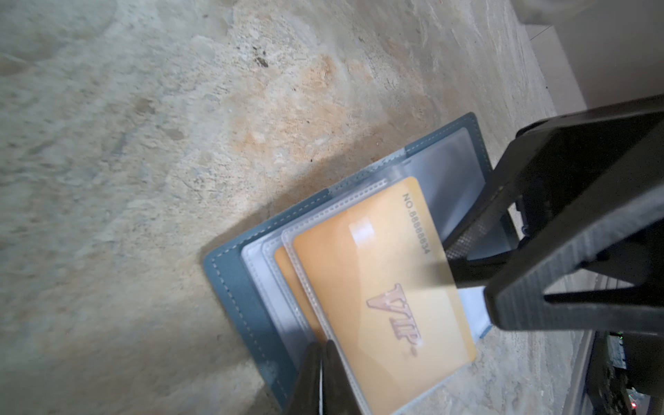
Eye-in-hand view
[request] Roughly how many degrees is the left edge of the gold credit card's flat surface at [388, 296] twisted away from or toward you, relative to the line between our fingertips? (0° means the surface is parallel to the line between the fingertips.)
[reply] 5 degrees toward
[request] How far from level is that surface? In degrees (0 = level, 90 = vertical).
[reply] 31 degrees
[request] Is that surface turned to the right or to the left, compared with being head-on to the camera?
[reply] right
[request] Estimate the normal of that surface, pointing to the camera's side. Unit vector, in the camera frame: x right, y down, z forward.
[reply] [0.15, 0.06, -0.99]
